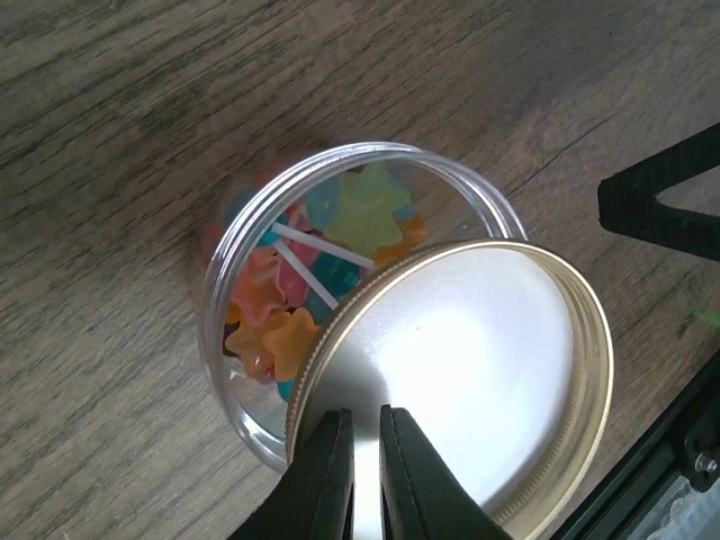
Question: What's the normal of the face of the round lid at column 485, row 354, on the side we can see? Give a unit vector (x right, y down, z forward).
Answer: x=0.30, y=0.25, z=-0.92

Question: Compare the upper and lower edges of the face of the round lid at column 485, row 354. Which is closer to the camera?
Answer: upper

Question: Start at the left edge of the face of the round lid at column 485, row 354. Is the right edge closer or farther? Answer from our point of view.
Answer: farther

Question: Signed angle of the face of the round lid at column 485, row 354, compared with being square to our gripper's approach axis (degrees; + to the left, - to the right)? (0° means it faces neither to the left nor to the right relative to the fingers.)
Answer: -18

